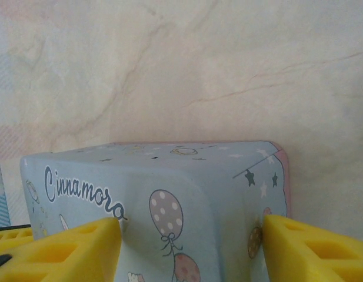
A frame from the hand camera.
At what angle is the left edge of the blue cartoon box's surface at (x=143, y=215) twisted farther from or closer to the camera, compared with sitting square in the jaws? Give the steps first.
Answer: Normal (right, down, forward): (-0.65, 0.13, -0.75)
Line between the fingertips: (1.00, -0.01, -0.03)
Result: 39 deg farther
